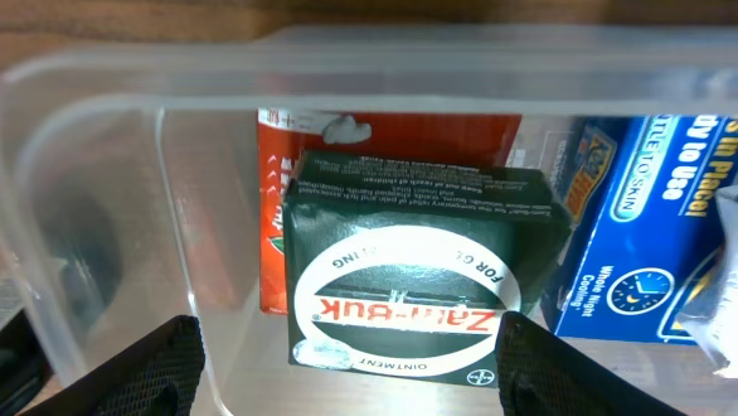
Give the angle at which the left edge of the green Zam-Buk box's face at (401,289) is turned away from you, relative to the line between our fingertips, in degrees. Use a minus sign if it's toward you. 4
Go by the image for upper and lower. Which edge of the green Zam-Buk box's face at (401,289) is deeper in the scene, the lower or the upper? Lower
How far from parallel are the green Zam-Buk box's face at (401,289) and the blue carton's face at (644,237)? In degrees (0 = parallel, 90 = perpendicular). 4°
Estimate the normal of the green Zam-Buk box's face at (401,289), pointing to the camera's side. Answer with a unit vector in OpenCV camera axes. [-0.01, 0.47, -0.88]
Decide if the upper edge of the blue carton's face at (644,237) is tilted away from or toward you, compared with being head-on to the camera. Toward
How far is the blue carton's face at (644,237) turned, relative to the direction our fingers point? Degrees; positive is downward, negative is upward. 3
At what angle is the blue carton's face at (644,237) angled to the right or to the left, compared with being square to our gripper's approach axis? Left by 6°
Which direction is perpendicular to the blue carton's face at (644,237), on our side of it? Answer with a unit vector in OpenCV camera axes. [-0.05, 0.52, -0.85]
